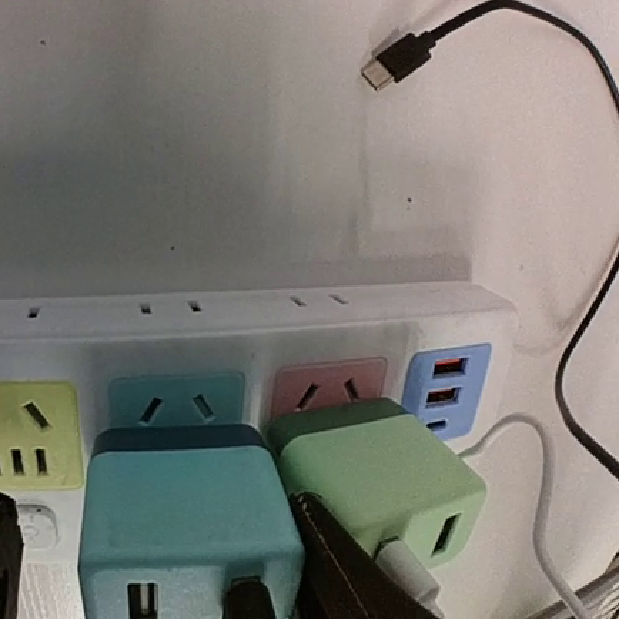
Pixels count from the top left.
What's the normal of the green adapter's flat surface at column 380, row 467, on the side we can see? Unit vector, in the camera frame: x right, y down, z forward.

(0.10, -0.93, -0.35)

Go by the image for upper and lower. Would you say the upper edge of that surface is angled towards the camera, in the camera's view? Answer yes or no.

No

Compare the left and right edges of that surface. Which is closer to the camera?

The left edge

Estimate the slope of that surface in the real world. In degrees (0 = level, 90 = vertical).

87°

